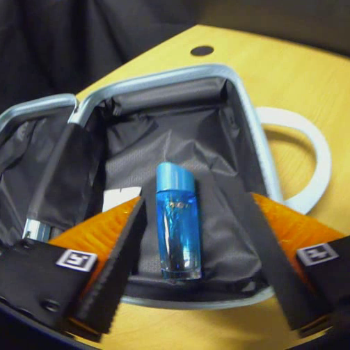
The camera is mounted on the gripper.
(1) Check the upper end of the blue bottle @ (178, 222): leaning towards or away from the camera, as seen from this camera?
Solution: Away from the camera.
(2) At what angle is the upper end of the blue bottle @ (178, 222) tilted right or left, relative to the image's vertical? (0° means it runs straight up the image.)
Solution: 5° left.
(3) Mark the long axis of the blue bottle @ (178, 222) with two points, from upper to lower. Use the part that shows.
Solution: (174, 161) and (185, 281)
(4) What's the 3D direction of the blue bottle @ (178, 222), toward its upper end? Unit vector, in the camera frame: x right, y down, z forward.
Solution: [-0.05, -0.89, 0.44]
